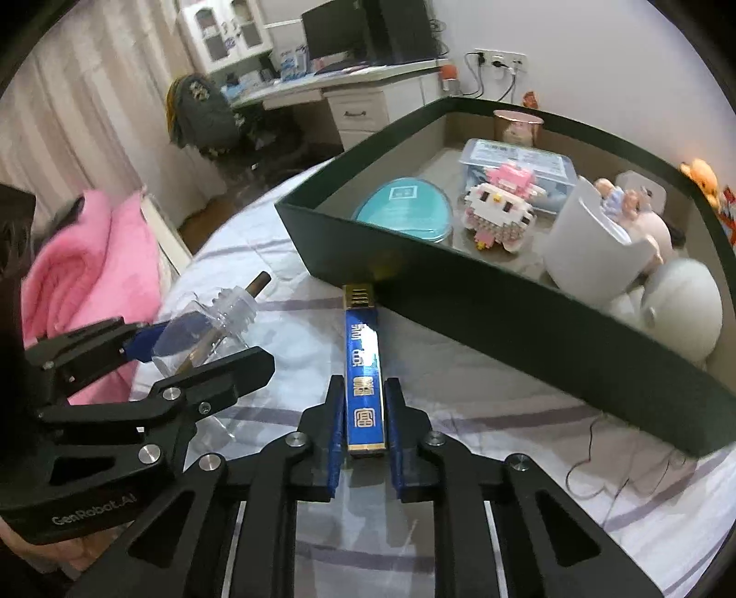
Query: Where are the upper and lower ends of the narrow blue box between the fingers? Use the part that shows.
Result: 359,284 and 366,454
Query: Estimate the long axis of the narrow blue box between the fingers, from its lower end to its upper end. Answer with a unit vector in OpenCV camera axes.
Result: [-0.05, -0.78, 0.62]
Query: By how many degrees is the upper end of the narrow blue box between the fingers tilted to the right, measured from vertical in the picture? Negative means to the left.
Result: -2
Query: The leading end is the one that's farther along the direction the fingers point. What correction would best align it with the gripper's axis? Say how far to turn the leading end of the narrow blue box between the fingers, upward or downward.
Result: Turn it 40° down
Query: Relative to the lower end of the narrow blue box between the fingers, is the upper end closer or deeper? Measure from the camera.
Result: Deeper
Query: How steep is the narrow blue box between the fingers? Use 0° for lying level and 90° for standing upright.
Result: 0°
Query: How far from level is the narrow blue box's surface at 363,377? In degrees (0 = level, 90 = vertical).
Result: 9°
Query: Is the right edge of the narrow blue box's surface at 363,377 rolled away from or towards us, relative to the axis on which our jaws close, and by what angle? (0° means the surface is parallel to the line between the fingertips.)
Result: 4° towards
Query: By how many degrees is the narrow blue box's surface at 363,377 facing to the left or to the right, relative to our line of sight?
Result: 4° left
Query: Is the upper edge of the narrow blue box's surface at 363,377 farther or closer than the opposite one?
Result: Farther
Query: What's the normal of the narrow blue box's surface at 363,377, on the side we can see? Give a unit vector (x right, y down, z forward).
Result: [-0.04, -0.62, -0.78]
